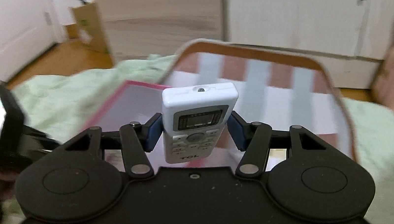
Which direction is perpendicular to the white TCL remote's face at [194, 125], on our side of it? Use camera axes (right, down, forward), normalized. x=0.19, y=0.76, z=-0.61
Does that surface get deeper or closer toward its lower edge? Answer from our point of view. Deeper
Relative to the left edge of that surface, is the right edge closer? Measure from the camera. No
